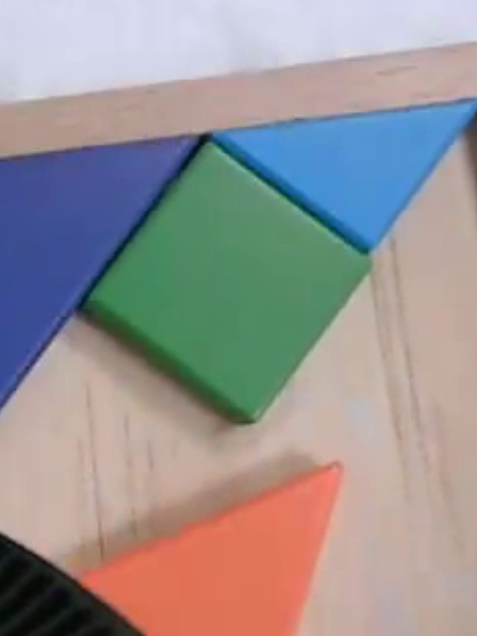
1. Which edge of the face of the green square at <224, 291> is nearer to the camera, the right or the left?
left
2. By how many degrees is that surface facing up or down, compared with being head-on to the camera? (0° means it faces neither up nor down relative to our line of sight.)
up by 10 deg
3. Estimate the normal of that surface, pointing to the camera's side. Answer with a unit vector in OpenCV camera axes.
(0.31, -0.14, -0.94)
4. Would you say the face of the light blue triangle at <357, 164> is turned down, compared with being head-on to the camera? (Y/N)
N
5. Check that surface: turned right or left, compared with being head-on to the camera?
right
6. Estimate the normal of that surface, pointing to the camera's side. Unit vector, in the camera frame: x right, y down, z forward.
(0.31, -0.18, -0.93)
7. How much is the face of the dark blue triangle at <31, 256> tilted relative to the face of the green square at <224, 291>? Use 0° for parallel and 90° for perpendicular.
1 deg
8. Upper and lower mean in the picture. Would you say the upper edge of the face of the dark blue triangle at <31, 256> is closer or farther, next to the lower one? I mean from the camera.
farther
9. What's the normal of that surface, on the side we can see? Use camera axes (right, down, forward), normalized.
(0.29, -0.15, -0.95)
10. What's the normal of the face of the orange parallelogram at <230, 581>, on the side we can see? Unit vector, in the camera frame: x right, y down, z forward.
(0.29, -0.14, -0.95)
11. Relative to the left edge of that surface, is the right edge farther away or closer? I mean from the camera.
farther away
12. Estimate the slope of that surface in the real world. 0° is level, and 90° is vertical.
1 deg
